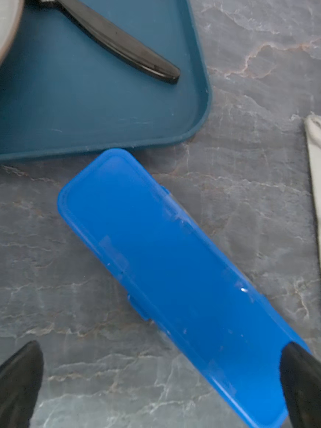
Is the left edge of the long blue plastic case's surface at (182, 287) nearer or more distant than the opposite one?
nearer
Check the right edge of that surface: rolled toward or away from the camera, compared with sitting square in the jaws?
away from the camera
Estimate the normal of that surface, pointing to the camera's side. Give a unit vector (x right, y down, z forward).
x=0.16, y=-0.21, z=-0.96
